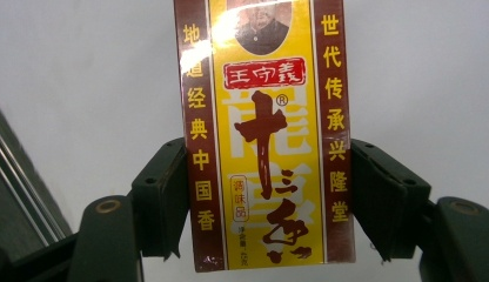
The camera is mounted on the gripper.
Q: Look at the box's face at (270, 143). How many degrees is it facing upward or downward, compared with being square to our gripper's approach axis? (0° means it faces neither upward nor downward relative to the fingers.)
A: upward by 17 deg
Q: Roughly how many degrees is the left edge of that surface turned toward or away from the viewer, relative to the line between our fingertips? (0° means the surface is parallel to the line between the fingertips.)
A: away from the viewer by 1 deg
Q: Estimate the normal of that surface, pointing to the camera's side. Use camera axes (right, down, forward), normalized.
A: x=0.00, y=0.01, z=-1.00
